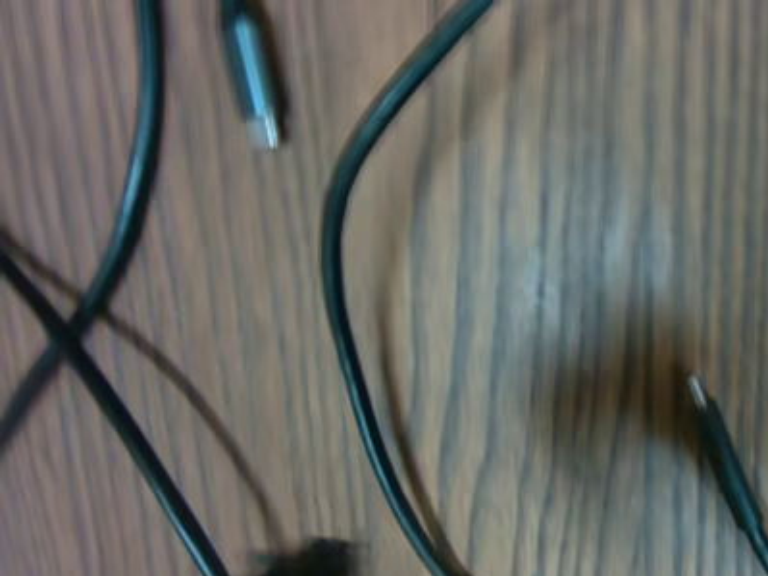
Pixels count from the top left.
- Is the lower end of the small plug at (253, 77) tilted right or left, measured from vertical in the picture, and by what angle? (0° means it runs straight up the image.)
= Right by 13 deg
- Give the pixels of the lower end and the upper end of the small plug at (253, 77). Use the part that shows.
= (269, 147) and (235, 0)
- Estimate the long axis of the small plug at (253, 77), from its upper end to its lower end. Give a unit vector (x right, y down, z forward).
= x=0.18, y=0.98, z=0.13
